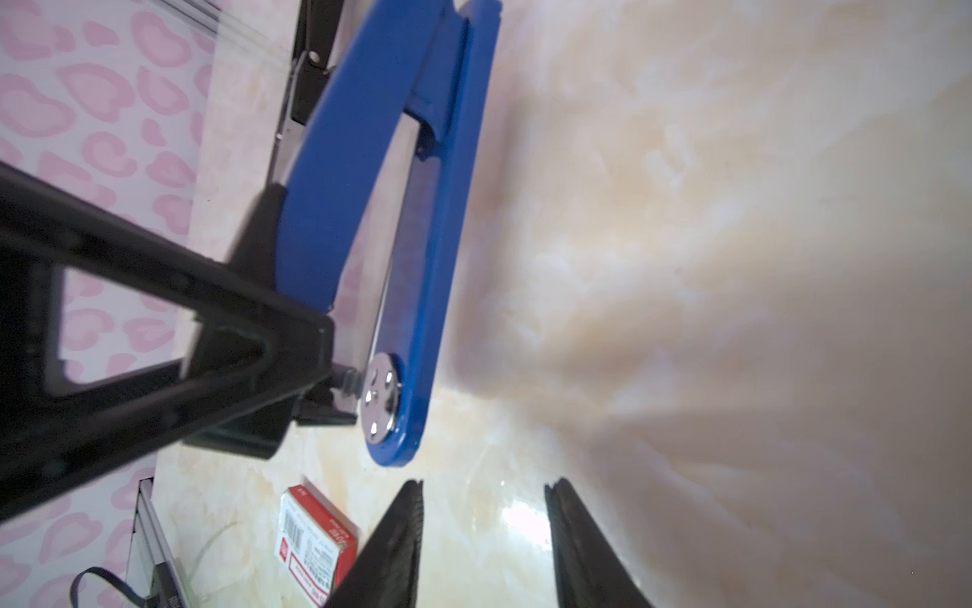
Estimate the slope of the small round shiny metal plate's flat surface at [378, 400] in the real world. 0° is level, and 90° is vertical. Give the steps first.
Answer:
Normal (right, down, forward): (-0.72, -0.23, -0.65)
Up: (-0.62, -0.11, -0.78)
Result: 12 degrees
